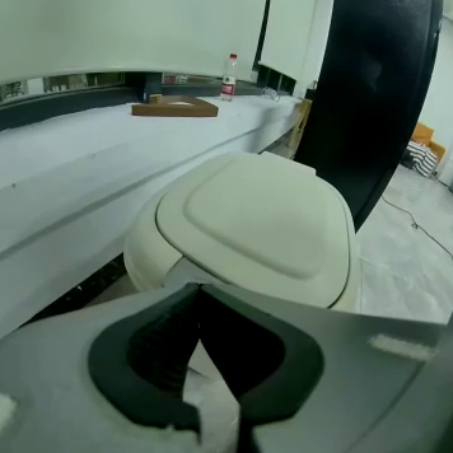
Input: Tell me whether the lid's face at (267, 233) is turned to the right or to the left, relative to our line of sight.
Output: Right.
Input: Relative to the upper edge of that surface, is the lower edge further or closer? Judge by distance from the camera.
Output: Closer.
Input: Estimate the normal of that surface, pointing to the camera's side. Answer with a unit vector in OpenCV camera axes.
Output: (0.25, -0.66, -0.71)
